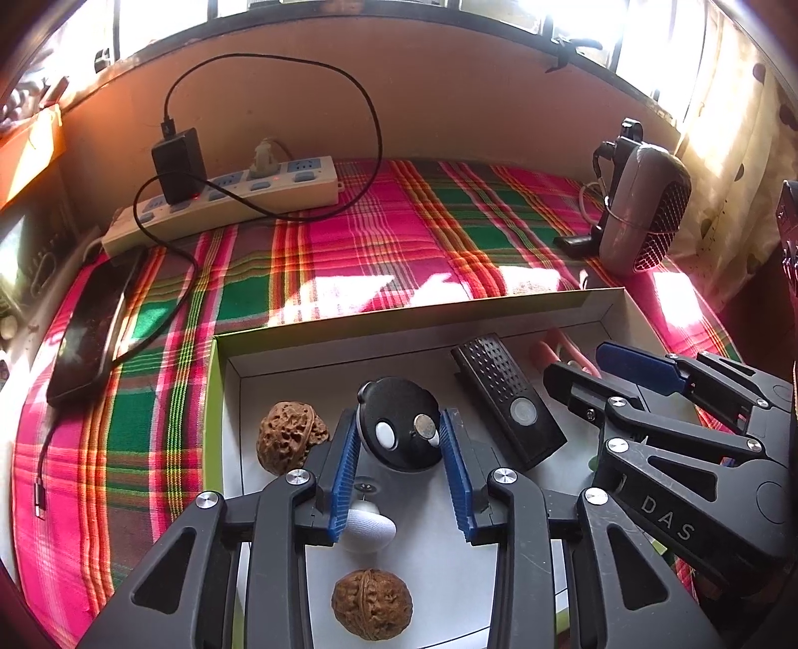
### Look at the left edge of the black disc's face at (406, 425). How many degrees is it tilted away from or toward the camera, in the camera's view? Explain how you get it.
Normal (right, down, forward): (0.54, -0.50, -0.68)
Result: toward the camera by 35°

